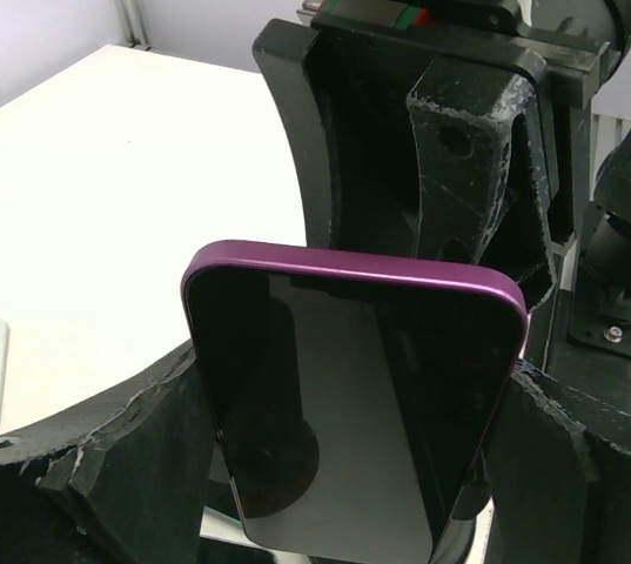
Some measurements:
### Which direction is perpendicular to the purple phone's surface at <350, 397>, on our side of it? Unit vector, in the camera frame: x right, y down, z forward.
x=-0.15, y=0.60, z=-0.79

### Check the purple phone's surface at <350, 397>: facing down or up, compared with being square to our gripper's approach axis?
up

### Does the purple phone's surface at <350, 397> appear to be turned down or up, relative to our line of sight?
down

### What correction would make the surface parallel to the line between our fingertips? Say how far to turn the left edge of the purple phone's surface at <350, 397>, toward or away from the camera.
turn it 5° toward the camera

